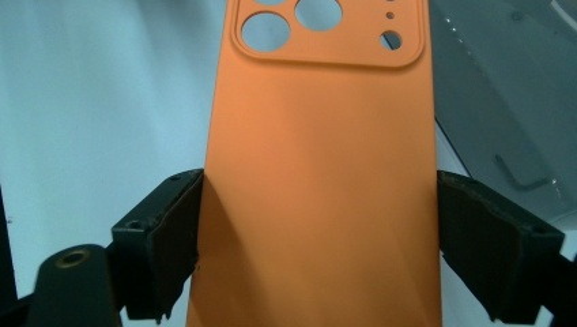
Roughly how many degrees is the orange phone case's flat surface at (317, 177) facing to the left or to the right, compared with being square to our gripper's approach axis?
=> 0 deg
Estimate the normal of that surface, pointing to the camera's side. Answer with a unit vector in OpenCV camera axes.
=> [0.00, -0.12, -0.99]
